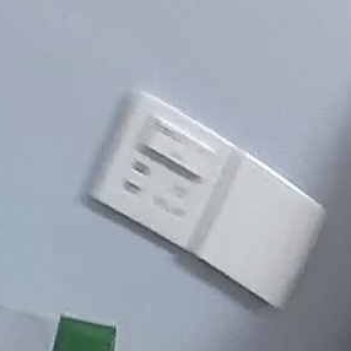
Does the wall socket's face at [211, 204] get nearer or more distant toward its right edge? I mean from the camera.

More distant.

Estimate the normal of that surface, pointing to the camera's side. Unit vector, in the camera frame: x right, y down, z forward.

(0.22, 0.12, -0.97)

